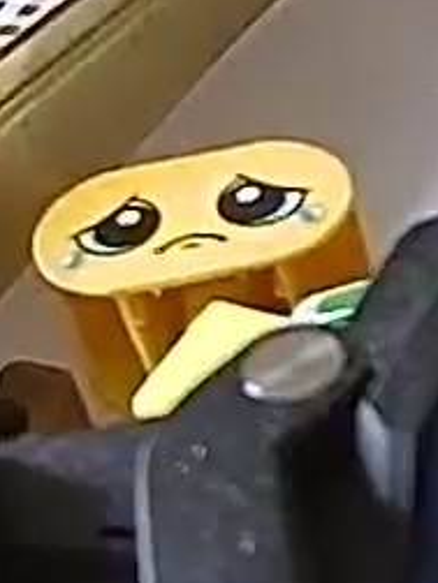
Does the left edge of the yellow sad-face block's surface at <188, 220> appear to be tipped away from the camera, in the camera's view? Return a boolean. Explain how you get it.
Normal (right, down, forward): [-0.27, -0.75, -0.60]
Result: true

